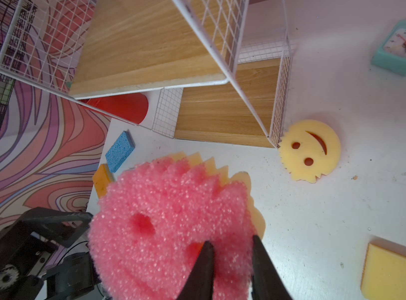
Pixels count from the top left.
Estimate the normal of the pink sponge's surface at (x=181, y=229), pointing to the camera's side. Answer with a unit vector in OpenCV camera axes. [-0.43, 0.08, -0.90]
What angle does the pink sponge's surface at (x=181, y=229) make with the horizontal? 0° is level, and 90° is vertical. 18°.
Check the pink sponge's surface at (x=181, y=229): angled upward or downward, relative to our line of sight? Down.
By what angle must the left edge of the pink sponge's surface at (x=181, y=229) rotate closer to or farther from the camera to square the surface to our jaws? Turn it closer to the camera by 17°.
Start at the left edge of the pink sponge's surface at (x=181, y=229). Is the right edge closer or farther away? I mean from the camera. Closer.
